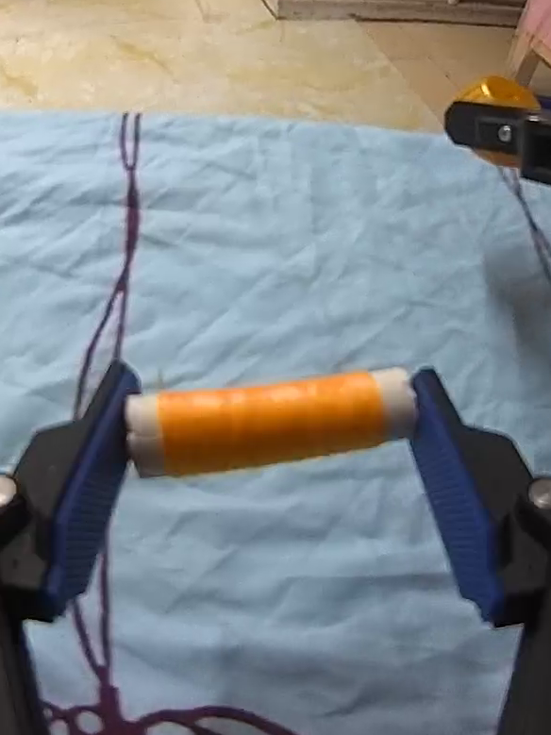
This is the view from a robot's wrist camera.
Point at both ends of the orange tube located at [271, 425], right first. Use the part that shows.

[414, 403] and [127, 439]

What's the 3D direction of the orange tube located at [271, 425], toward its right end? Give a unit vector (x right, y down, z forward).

x=0.98, y=-0.11, z=0.14

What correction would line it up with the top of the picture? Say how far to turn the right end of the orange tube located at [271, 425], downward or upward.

turn it downward by 7 degrees

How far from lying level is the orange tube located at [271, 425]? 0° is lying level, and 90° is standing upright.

4 degrees

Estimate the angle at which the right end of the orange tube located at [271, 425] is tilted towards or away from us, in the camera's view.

away from us by 7 degrees

